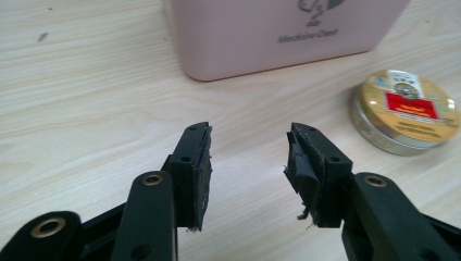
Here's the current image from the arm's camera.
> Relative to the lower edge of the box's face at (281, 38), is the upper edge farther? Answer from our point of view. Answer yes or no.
No.
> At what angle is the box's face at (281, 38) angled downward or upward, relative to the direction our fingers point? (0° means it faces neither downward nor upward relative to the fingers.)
41 degrees down.
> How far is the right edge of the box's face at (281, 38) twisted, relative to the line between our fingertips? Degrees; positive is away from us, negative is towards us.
18
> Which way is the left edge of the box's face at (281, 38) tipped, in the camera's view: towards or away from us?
Towards.
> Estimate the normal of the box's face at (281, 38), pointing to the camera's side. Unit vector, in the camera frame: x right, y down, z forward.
(0.32, 0.81, -0.49)
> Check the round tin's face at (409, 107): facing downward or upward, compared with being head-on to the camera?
Up.
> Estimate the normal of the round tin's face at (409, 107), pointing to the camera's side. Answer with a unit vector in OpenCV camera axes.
(0.06, -0.54, -0.84)
